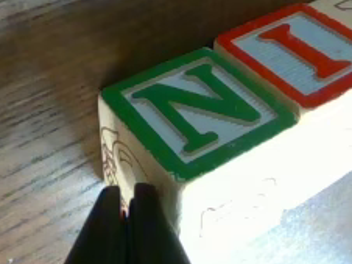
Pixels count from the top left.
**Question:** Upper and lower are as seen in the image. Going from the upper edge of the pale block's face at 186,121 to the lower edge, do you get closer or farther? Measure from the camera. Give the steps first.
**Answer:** Normal (right, down, forward): [0.01, -0.65, -0.76]
Result: closer

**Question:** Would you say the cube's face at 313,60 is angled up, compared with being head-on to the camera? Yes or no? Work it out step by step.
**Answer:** Normal (right, down, forward): [0.05, -0.66, -0.75]
Result: yes

